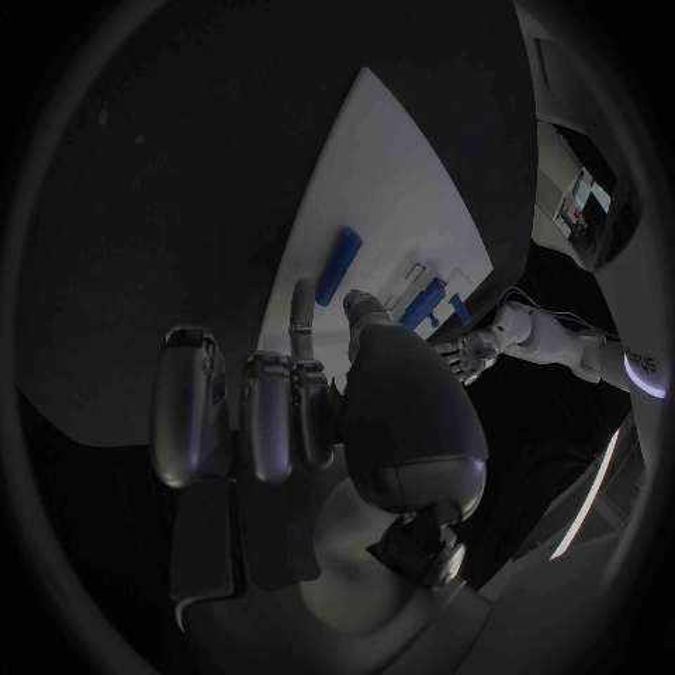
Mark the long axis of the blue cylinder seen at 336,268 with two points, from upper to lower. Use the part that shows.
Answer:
355,233 and 319,303
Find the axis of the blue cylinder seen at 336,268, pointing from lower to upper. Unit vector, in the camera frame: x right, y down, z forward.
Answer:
[0.48, -0.58, -0.66]
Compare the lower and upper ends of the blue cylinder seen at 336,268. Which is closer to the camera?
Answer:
Upper
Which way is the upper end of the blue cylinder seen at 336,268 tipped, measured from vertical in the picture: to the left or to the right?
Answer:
Right
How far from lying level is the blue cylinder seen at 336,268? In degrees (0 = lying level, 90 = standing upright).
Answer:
1 degree
